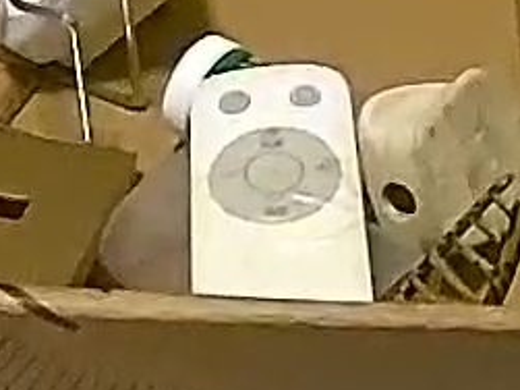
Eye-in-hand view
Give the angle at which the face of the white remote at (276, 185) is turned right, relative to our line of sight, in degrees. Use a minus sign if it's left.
-9
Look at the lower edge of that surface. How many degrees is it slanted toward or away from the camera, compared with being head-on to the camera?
toward the camera by 42 degrees
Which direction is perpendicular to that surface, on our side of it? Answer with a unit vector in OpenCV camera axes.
x=-0.12, y=-0.66, z=-0.74
